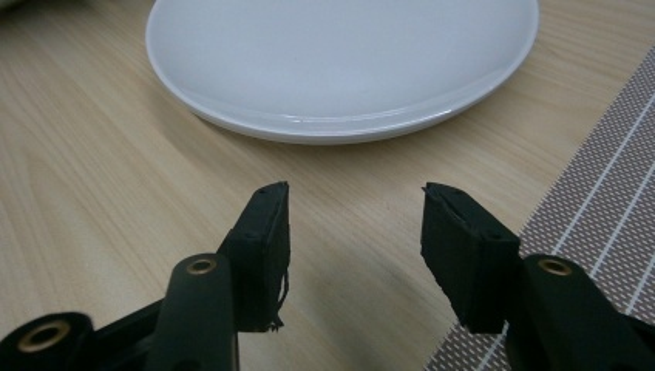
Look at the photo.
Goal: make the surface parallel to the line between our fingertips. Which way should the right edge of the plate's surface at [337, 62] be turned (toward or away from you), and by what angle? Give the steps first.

Normal (right, down, forward): [-0.06, -0.54, -0.84]
Line between the fingertips: [1.00, 0.01, 0.01]
Result: Turn it away from me by 4 deg

